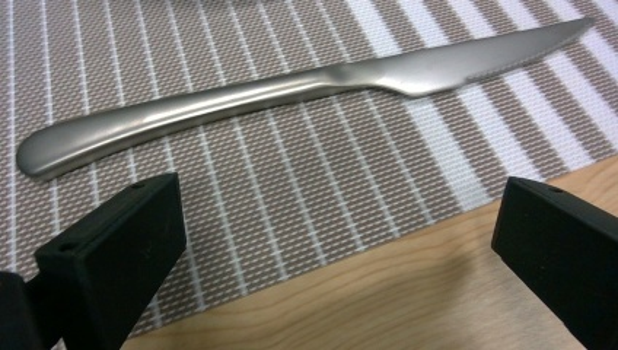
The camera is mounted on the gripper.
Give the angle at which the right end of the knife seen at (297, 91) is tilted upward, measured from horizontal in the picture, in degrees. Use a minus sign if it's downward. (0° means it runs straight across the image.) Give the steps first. Ends: right (591, 35); left (9, 146)
Result: 11
